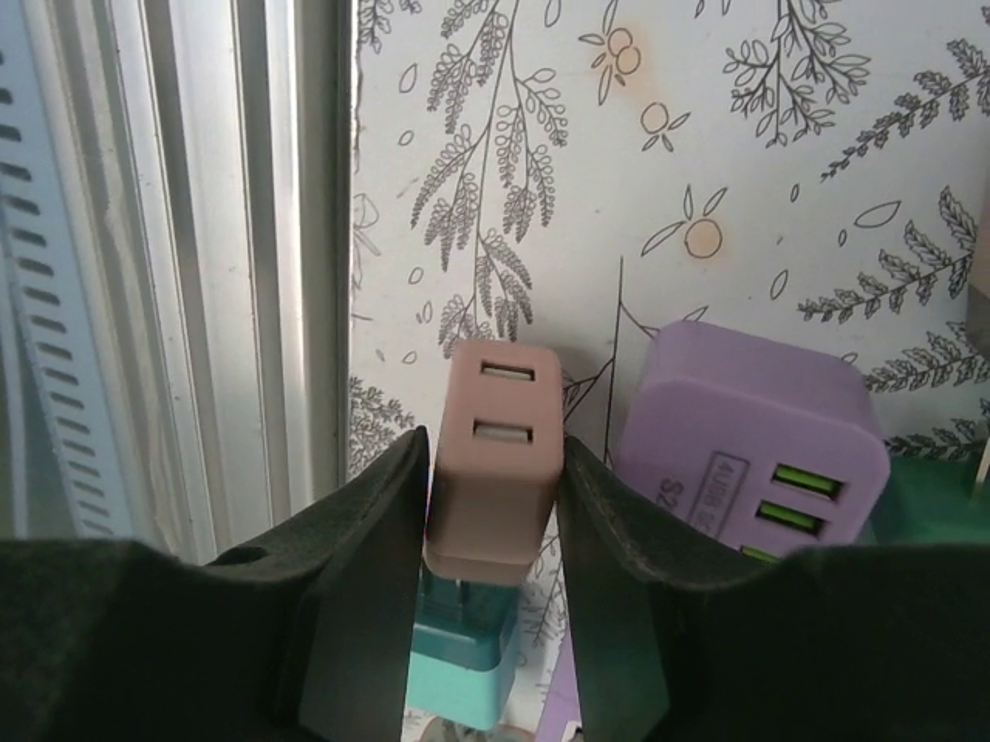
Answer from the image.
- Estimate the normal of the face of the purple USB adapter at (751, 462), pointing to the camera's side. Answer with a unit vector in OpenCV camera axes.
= [-0.35, 0.39, -0.85]
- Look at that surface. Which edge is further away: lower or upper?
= lower
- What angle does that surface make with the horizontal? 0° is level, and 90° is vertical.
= 1°
